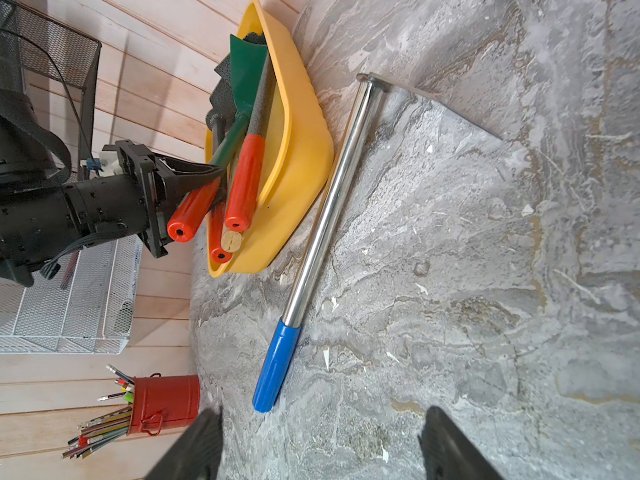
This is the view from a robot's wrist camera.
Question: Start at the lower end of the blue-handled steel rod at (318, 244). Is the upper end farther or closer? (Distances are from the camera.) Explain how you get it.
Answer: Ends: upper (377, 76); lower (259, 411)
Axis, lower to upper (right, down, forward): (0.34, -0.91, -0.23)
Result: closer

